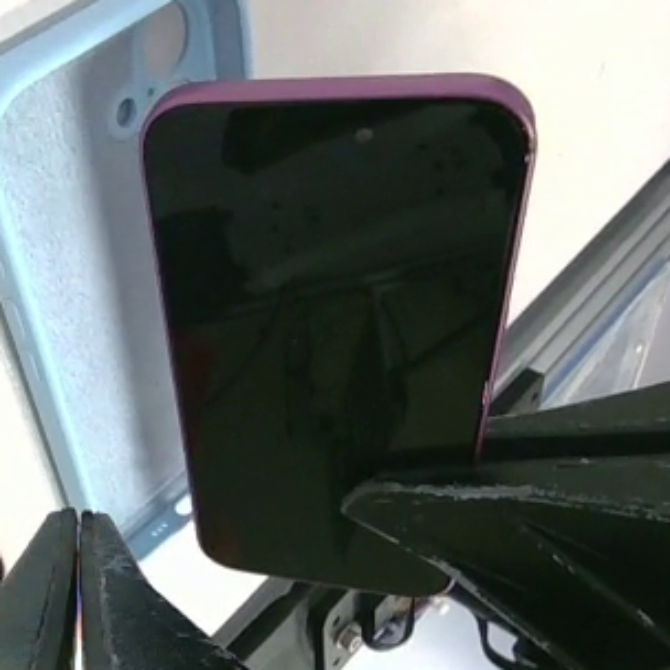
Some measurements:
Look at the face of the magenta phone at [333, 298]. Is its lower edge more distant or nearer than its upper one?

more distant

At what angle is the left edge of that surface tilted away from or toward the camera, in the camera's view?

5° away

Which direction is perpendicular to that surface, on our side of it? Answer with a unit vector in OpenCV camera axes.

[-0.08, 0.60, -0.79]

